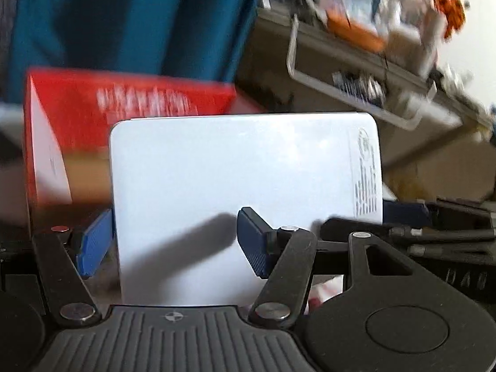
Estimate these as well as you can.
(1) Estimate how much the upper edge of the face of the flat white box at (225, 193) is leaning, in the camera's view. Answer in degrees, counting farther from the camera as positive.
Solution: -1
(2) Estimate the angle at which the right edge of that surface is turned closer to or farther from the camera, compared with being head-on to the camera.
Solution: farther by 22°
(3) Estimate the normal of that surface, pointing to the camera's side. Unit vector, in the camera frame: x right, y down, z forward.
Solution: [0.44, -0.01, -0.90]
